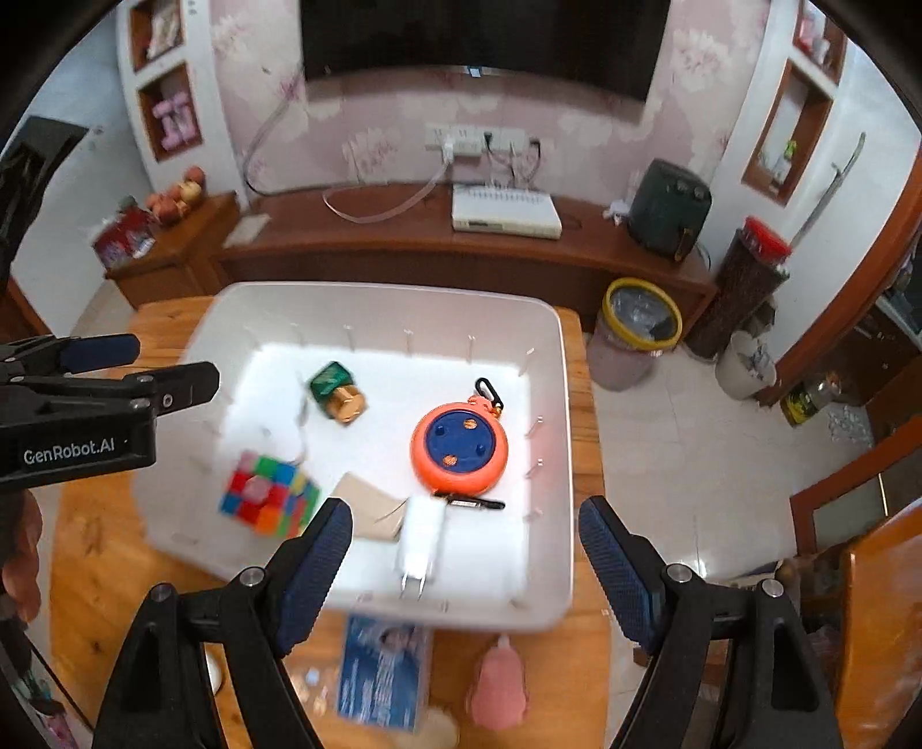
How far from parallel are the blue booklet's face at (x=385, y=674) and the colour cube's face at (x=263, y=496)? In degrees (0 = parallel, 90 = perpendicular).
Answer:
11 degrees.
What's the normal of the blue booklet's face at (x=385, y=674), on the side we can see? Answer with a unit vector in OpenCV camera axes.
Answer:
x=-0.07, y=-0.70, z=-0.72
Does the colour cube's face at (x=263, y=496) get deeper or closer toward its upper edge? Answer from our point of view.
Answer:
Deeper.
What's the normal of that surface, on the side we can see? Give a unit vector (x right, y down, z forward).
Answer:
x=0.07, y=-0.59, z=-0.81
